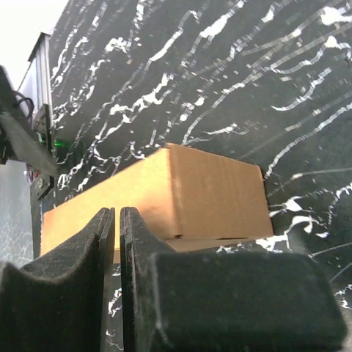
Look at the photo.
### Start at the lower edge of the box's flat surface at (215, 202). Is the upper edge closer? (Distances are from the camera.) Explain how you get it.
Normal (right, down, forward): [0.70, -0.29, -0.65]
Result: no

